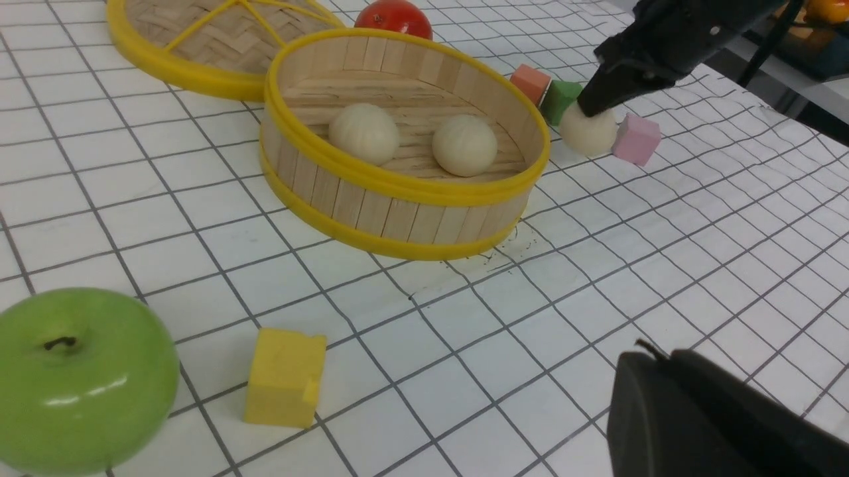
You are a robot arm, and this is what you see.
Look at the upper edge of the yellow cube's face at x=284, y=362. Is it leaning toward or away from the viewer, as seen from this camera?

away from the viewer

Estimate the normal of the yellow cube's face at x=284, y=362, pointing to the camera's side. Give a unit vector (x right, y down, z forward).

x=0.26, y=-0.71, z=-0.65

